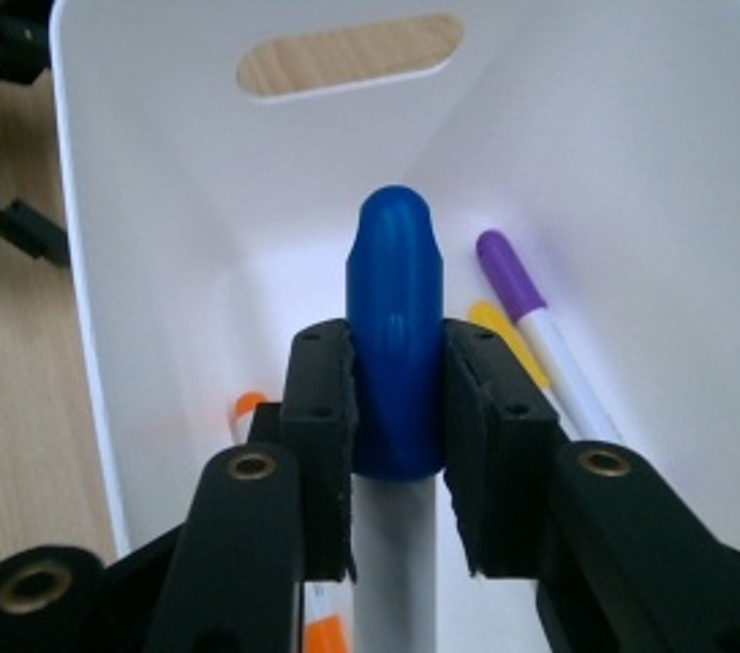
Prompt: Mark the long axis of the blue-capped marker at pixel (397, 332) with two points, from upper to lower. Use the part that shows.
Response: (395, 186) and (400, 480)

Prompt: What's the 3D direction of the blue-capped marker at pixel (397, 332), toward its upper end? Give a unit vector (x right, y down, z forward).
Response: (-0.01, -0.98, 0.19)

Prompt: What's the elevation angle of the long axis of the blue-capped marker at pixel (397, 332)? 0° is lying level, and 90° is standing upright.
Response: 13 degrees

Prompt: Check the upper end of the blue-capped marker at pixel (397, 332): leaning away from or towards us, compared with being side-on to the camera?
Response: Away from us

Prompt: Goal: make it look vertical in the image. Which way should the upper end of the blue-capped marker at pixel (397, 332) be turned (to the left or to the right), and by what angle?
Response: Turn it to the right by 1 degree

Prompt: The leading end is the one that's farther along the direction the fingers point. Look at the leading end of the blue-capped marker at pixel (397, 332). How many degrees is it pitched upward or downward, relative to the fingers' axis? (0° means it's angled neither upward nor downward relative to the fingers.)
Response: Upward by 61 degrees

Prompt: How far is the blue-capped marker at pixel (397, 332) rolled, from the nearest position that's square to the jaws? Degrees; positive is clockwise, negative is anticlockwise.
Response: 0

